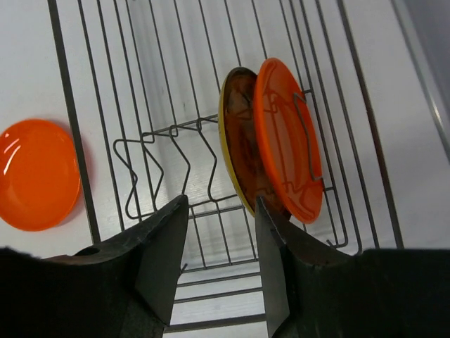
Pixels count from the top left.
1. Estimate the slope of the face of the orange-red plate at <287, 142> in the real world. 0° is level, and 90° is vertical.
67°
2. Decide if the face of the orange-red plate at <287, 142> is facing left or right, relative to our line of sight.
Right
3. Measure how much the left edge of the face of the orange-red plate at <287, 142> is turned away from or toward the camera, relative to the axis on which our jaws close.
Toward by 55°
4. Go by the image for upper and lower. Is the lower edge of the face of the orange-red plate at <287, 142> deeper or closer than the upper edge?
Closer
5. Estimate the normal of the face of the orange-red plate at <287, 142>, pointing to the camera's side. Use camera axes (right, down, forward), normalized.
(0.81, -0.20, -0.56)
